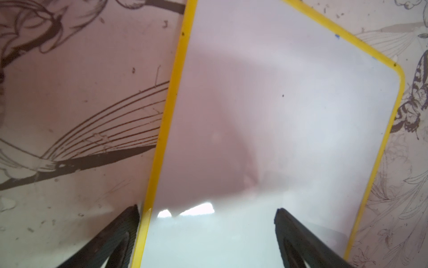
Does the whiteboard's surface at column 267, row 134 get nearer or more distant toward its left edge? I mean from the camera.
nearer
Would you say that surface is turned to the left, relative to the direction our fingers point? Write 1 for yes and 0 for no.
0
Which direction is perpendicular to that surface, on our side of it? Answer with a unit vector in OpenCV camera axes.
[0.31, 0.18, -0.93]
